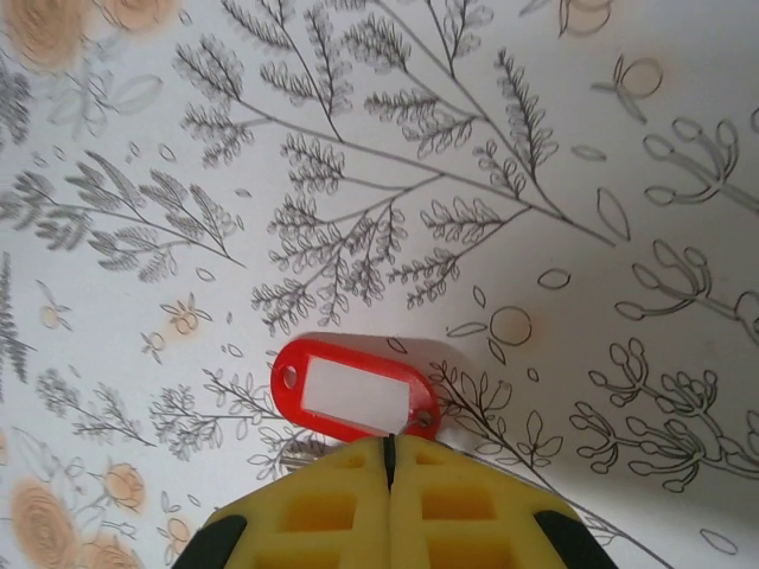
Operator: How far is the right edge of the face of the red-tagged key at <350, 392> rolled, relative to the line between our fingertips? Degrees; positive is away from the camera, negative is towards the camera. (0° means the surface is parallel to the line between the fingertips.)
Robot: -20
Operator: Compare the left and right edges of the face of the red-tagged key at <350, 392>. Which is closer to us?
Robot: Right.
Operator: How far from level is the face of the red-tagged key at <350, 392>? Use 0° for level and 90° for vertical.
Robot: 7°.
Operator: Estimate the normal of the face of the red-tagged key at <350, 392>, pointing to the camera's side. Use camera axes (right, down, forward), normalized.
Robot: x=-0.35, y=0.02, z=-0.94
